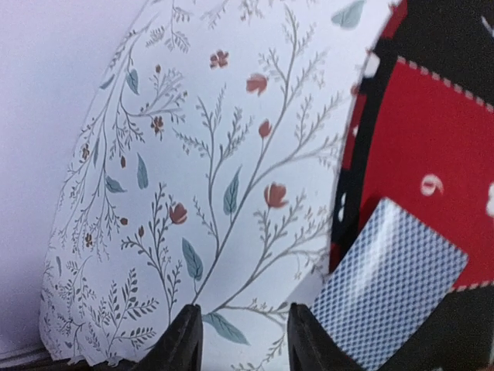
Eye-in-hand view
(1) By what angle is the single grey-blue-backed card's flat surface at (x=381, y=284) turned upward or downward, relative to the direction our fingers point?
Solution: up by 29 degrees
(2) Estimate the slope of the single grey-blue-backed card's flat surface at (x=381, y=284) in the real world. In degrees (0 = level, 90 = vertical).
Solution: 1 degree
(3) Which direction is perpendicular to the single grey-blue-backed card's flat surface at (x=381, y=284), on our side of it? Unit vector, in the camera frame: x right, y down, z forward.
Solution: (-0.43, -0.05, -0.90)
